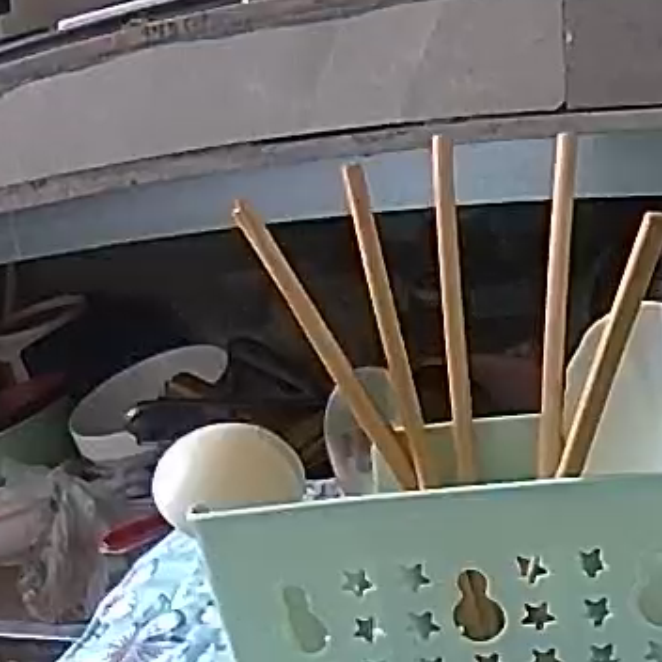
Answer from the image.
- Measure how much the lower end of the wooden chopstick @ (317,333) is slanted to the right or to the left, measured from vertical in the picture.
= 31° to the right
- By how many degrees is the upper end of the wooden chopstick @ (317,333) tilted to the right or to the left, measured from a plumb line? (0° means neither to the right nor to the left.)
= 20° to the left
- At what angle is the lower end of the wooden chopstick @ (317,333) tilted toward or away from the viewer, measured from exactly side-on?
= 3° toward the viewer
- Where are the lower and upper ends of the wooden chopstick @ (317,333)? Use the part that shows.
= (401,466) and (238,198)
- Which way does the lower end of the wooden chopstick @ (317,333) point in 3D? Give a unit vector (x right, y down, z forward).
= (0.54, 0.84, -0.05)
